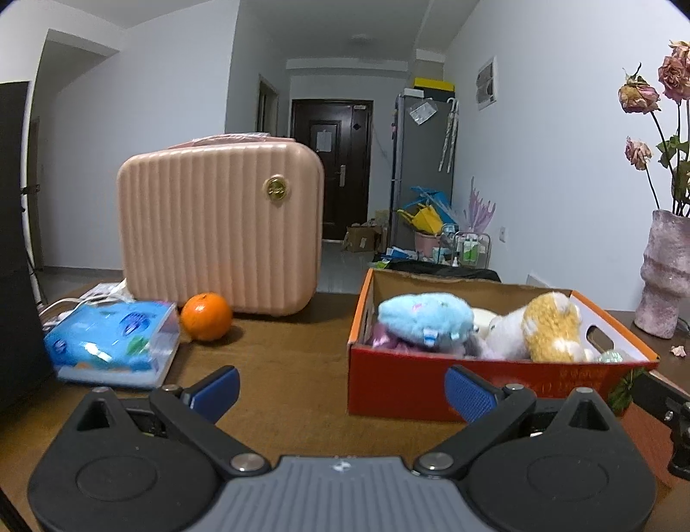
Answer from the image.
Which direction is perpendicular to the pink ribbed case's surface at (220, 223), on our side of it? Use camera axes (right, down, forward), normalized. [-0.01, 0.26, -0.97]
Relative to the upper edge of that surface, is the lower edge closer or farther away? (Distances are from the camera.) farther away
